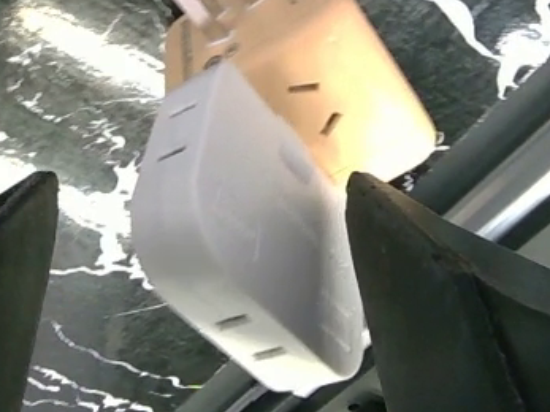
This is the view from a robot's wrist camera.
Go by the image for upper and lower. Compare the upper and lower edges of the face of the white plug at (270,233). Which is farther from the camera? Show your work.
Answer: Normal (right, down, forward): x=0.81, y=-0.27, z=-0.52
Result: the upper edge
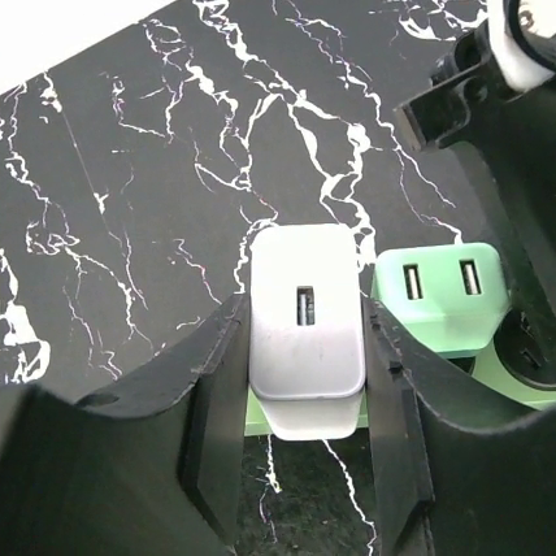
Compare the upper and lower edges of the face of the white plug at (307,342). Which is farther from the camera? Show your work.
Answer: Normal (right, down, forward): x=-0.04, y=-0.46, z=-0.89
Result: the upper edge
